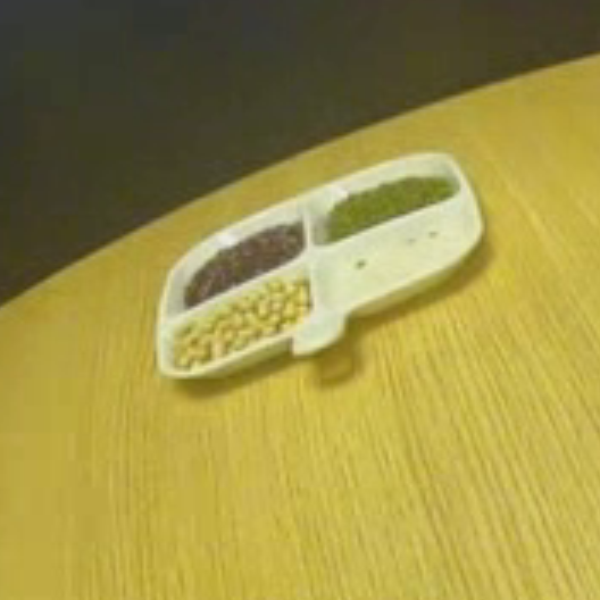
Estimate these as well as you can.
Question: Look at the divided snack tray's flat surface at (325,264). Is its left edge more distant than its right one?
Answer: Yes

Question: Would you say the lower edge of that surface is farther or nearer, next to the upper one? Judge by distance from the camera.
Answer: Nearer

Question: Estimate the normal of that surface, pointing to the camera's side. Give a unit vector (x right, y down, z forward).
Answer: [-0.42, -0.79, -0.45]

